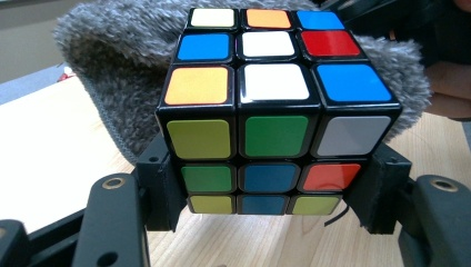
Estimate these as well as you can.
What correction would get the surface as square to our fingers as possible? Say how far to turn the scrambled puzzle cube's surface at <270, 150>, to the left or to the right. 0 degrees
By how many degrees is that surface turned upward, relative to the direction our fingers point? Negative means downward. -27
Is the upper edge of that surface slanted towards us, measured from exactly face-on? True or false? true
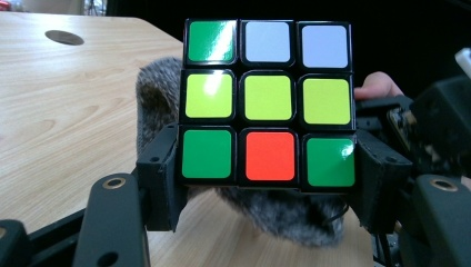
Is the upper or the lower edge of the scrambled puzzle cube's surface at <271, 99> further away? the upper edge
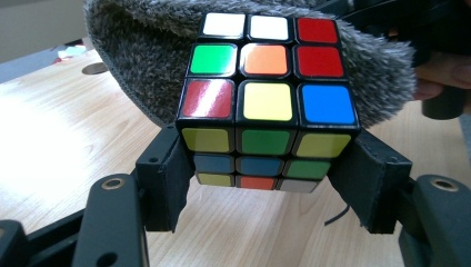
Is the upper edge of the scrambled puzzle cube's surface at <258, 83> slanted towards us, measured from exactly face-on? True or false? false
